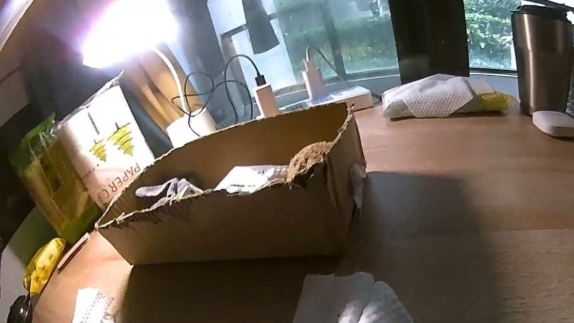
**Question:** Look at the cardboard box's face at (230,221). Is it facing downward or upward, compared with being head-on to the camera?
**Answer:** Down

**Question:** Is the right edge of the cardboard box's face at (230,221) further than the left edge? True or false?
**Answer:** False

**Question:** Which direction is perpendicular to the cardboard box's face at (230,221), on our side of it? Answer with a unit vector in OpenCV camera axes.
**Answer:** x=-0.26, y=0.59, z=-0.77

